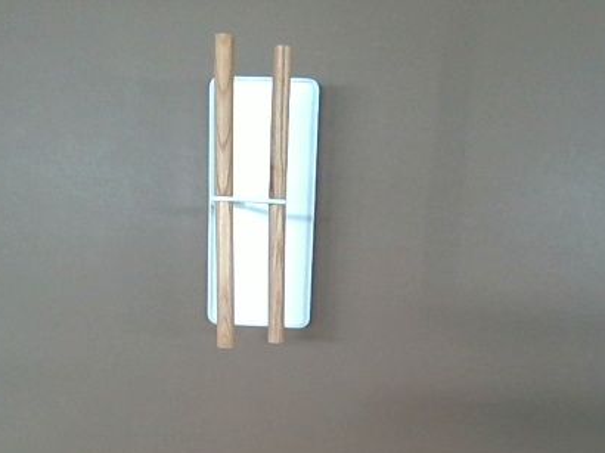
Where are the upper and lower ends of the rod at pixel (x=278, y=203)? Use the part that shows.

(x=281, y=44) and (x=275, y=343)

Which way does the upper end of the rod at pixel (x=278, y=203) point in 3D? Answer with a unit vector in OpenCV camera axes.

(0.03, -1.00, 0.03)

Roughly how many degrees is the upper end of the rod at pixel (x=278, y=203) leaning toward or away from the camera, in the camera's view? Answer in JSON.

{"direction": "away", "degrees": 4}

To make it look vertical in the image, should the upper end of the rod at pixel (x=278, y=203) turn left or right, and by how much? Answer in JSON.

{"turn": "left", "degrees": 1}

